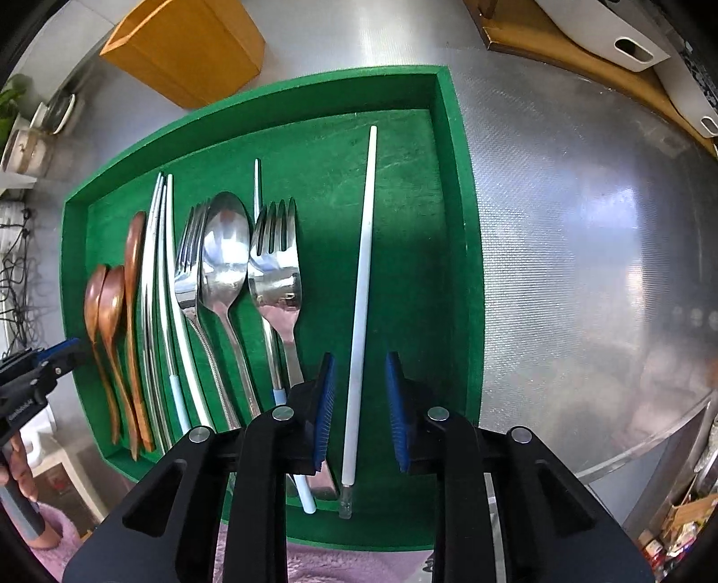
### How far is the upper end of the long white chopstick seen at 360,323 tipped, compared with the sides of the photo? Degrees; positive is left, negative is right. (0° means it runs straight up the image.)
-4

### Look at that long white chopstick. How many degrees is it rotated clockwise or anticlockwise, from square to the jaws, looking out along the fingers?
4 deg clockwise

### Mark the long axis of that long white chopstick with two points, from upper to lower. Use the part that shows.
374,125 and 344,518

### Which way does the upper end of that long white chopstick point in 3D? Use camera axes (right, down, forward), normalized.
(0.07, -1.00, -0.04)

